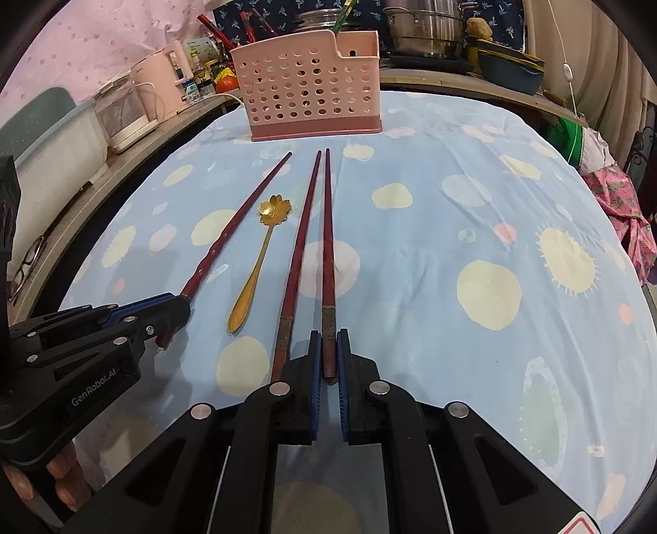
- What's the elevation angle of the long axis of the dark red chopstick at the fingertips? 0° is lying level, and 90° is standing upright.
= 2 degrees.
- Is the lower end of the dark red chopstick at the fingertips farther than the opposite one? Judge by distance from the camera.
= No.
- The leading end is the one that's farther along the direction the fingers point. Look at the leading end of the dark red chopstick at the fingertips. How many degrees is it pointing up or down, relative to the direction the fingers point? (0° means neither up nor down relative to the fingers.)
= Up by 36 degrees.
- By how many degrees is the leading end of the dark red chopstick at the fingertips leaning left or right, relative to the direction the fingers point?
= Left by 1 degree.
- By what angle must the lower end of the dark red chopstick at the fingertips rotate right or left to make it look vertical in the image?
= 0 degrees.
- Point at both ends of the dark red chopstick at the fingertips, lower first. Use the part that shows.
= (329, 383) and (327, 148)
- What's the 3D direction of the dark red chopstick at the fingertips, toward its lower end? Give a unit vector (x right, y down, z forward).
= [0.00, 0.76, -0.65]
